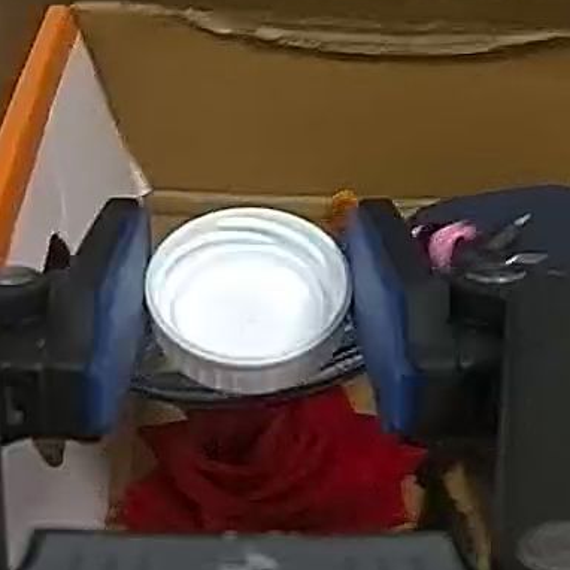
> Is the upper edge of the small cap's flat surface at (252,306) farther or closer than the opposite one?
farther
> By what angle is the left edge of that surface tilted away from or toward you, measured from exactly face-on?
0°
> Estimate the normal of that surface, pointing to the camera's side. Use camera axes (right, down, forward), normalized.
[0.02, -0.54, -0.84]
